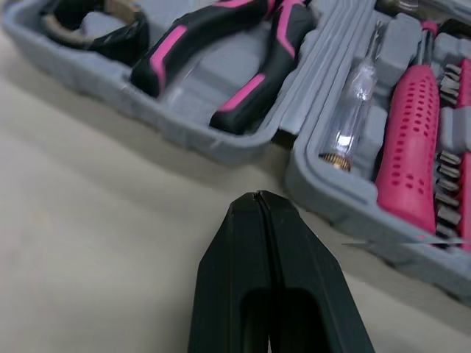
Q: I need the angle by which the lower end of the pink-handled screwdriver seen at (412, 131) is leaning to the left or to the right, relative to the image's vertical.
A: 7 deg left
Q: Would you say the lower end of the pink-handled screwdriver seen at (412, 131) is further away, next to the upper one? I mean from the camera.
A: no
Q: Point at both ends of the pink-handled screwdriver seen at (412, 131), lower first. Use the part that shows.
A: (400, 229) and (424, 22)
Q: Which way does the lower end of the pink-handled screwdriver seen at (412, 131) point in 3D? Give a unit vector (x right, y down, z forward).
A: (-0.41, 0.74, -0.54)
